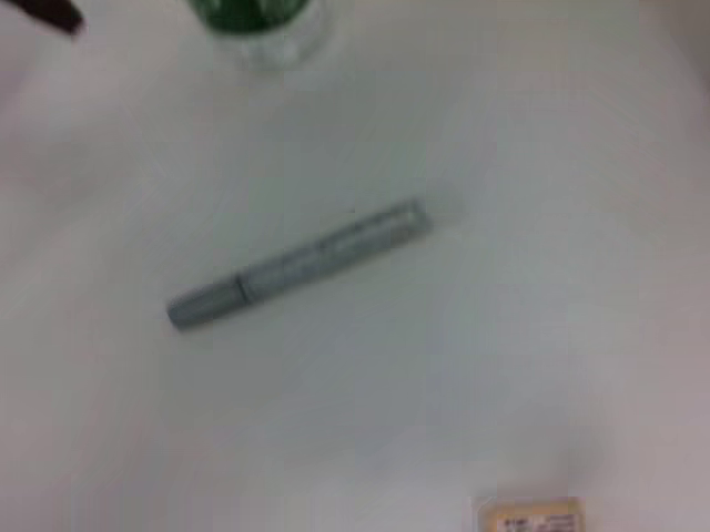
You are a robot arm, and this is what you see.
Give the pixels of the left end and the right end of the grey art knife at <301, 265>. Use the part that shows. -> <170, 322> and <427, 211>
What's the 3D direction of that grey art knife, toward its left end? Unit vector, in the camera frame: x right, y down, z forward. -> x=-0.92, y=0.39, z=0.05
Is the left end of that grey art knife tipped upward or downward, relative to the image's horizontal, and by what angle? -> 23° downward
